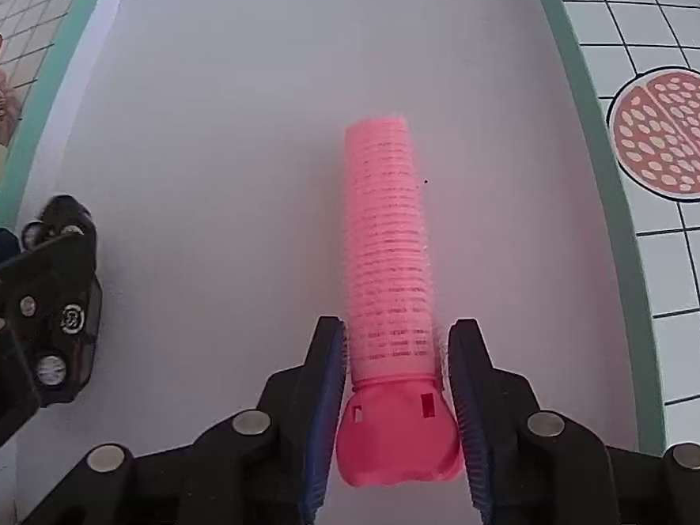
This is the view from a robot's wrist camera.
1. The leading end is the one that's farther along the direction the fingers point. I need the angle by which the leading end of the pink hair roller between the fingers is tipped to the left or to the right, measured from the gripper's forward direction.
5° left
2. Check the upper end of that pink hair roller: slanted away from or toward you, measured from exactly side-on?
away
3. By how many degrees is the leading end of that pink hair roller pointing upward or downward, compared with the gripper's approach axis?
36° up
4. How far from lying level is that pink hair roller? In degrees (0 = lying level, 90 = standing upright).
12°
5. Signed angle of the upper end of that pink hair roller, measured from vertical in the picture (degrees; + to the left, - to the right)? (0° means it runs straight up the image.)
5
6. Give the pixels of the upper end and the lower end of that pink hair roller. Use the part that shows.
374,118 and 404,485
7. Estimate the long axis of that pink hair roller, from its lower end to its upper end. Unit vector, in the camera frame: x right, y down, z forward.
x=-0.03, y=-0.85, z=0.53
